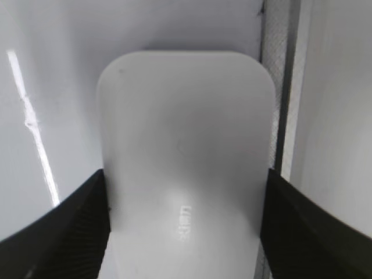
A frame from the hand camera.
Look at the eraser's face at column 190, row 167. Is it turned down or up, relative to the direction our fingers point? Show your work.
Normal (right, down, forward): x=0.06, y=0.29, z=-0.95
Fingers: x=-0.02, y=-0.45, z=0.89
Result: Up
